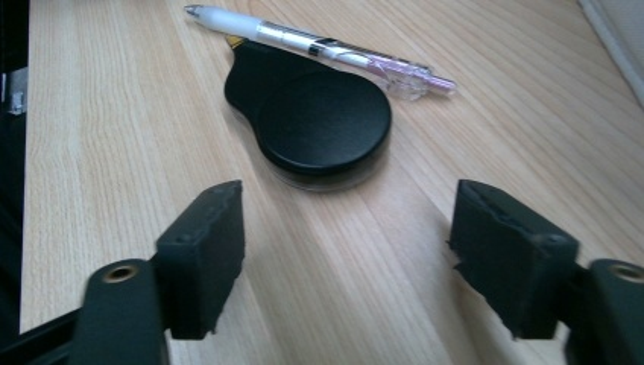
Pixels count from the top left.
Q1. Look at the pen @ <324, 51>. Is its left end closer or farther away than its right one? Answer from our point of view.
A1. farther away

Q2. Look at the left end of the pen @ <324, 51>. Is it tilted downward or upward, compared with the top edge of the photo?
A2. up

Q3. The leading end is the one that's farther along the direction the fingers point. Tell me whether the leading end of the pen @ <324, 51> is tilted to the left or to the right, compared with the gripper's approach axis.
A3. left

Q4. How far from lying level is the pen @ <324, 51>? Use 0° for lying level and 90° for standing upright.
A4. 1°

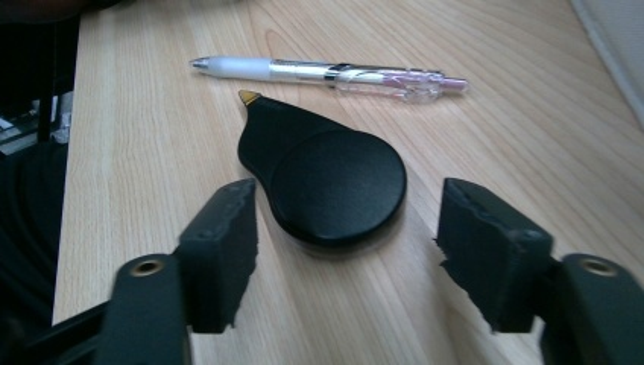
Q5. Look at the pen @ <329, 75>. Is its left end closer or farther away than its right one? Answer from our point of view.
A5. farther away

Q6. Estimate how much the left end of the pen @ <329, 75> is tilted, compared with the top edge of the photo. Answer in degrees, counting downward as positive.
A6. -6

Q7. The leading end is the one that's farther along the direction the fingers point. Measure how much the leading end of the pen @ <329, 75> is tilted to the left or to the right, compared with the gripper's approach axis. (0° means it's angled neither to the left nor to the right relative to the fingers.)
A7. left by 69°

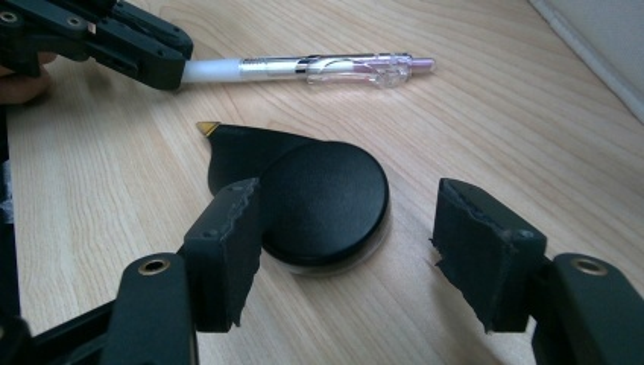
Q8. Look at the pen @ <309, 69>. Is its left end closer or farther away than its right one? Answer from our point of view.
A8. farther away

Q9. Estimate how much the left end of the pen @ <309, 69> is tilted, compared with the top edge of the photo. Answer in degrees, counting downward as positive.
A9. 1

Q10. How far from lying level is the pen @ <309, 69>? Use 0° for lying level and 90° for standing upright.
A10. 3°

